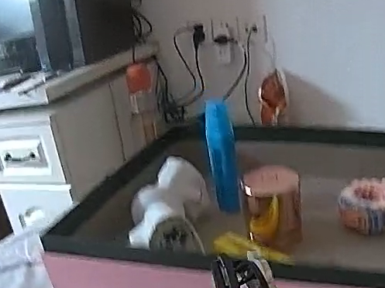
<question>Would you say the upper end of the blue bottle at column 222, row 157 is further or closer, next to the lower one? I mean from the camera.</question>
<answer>closer</answer>
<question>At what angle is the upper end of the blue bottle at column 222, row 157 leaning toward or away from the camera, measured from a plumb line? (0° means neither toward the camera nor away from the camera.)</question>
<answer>toward the camera by 1 deg</answer>
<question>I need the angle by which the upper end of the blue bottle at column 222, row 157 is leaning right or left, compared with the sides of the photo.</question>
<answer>left by 9 deg</answer>
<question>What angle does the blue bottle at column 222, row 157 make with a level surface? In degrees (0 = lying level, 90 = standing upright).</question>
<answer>88 deg</answer>
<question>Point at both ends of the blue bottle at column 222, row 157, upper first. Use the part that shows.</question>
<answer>column 214, row 100 and column 231, row 213</answer>
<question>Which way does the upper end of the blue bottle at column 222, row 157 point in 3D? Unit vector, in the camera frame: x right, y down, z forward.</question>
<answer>[-0.17, -0.92, -0.35]</answer>
